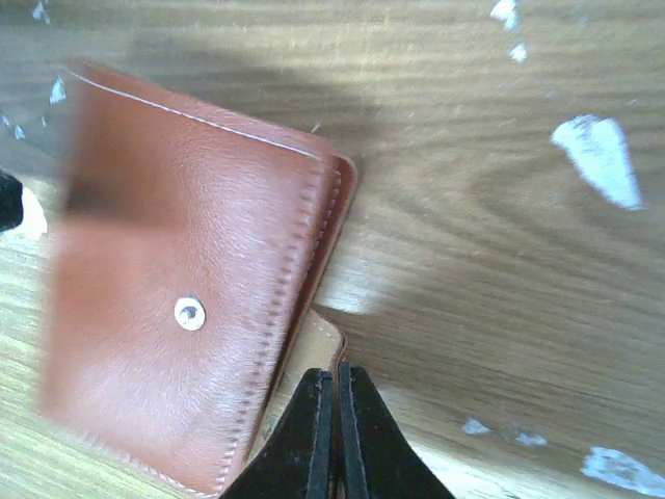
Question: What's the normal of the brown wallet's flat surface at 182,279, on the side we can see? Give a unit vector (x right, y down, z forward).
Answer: (-0.25, 0.14, -0.96)

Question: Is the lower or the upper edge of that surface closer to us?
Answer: upper

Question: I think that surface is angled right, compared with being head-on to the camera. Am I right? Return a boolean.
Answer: false

